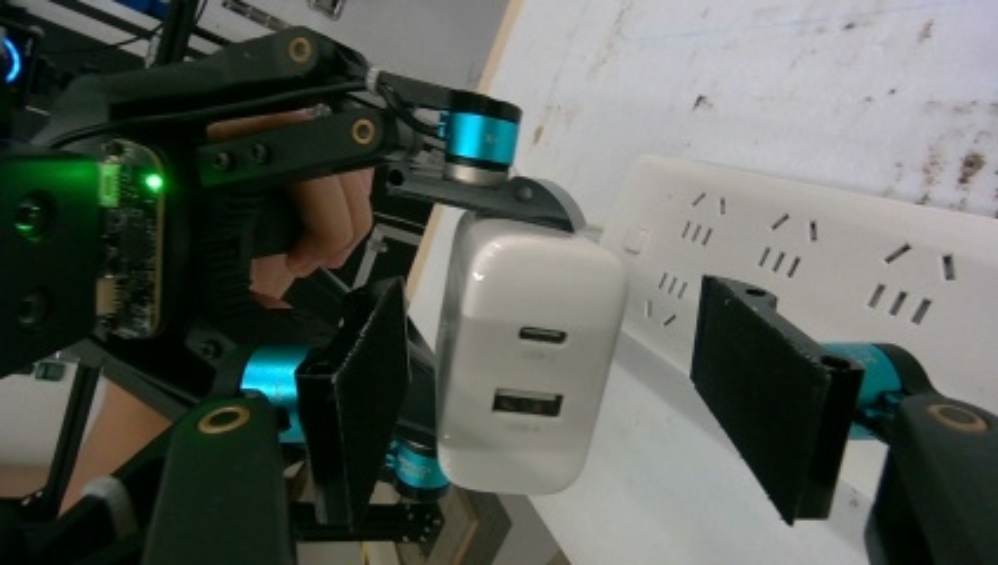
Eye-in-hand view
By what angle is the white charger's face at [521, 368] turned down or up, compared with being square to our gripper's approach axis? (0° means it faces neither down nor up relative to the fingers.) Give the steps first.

Normal (right, down, forward): (-0.01, 0.33, -0.94)
Fingers: (-0.01, -0.31, 0.95)
Result: 1° down

